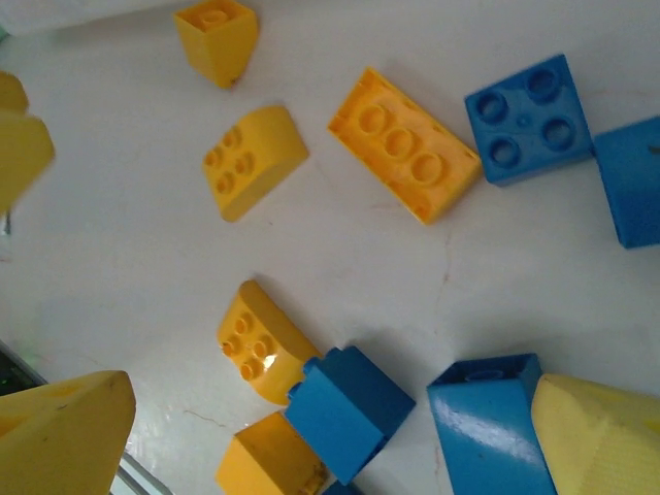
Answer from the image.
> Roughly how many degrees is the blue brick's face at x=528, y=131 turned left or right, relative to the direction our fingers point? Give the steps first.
Normal (right, down, forward): [-0.54, 0.05, -0.84]
Fingers: [0.01, -0.45, 0.89]
Result: 35 deg left.
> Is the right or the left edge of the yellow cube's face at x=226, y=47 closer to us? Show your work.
Normal (right, down, forward): [0.66, 0.59, -0.47]
Result: Left.
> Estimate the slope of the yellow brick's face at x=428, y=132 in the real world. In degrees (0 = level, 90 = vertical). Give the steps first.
Normal (right, down, forward): [-0.54, 0.00, -0.84]
Up: [-0.56, 0.04, -0.83]
Result: 2 deg.
